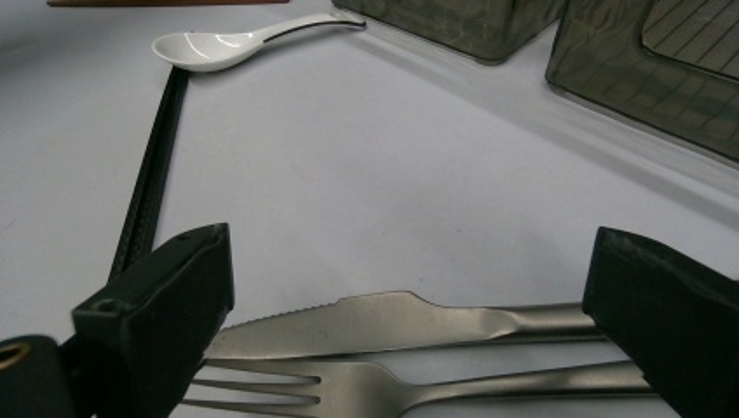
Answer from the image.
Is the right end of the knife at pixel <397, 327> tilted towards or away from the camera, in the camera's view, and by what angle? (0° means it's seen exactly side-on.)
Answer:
Towards the camera by 5°
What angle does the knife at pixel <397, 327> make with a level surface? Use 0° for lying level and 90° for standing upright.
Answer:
1°
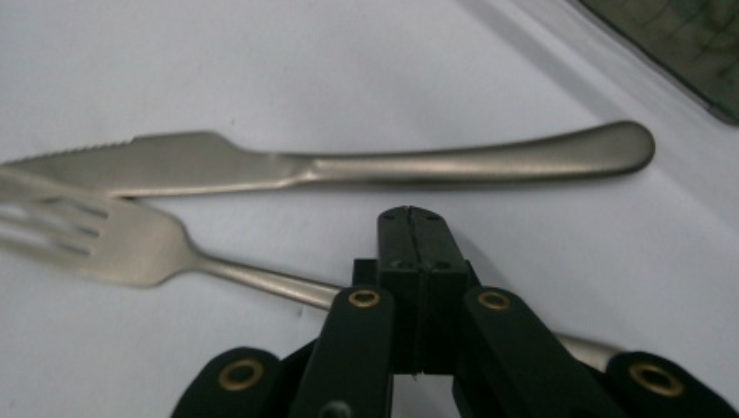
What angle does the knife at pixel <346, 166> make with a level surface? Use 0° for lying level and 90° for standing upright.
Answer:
1°
